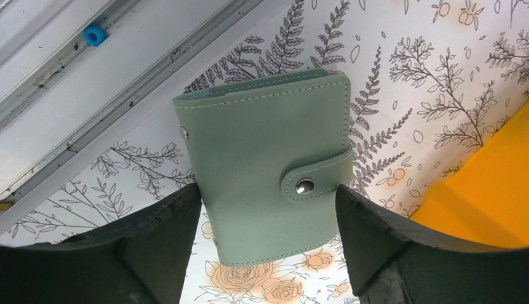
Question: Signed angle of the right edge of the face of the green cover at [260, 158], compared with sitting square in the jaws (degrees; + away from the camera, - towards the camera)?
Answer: 12

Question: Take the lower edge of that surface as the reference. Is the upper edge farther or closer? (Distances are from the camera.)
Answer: Closer

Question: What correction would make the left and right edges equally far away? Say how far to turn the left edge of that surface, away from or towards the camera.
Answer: Turn it away from the camera by 11 degrees

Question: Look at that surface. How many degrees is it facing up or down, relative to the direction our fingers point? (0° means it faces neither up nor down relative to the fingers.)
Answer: Up by 24 degrees

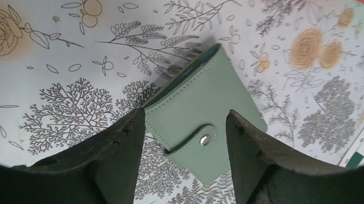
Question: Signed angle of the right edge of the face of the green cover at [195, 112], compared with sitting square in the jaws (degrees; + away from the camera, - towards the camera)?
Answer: 29

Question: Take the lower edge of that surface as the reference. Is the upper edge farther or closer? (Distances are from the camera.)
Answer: Closer

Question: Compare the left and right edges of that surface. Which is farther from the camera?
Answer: The right edge

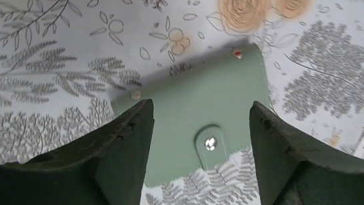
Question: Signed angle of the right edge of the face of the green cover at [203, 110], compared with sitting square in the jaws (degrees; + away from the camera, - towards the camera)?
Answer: 19

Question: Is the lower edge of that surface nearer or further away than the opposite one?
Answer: Further away

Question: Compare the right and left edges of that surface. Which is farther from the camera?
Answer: The right edge

